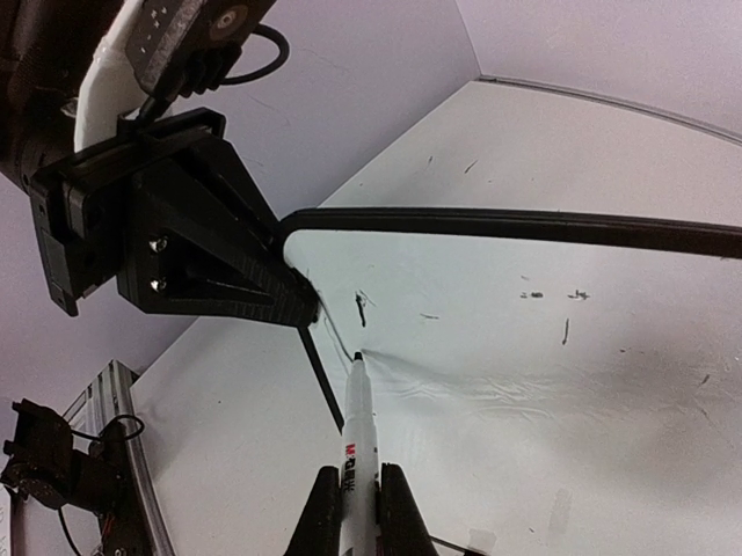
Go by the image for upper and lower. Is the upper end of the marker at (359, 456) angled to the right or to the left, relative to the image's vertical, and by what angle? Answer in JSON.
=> {"direction": "left", "degrees": 1}
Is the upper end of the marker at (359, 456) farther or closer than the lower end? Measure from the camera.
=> farther
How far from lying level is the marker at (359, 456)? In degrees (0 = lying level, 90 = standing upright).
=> 22 deg
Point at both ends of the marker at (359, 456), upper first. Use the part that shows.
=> (359, 358) and (361, 555)
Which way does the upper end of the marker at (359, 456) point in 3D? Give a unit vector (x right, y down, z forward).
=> x=-0.03, y=-0.40, z=0.91
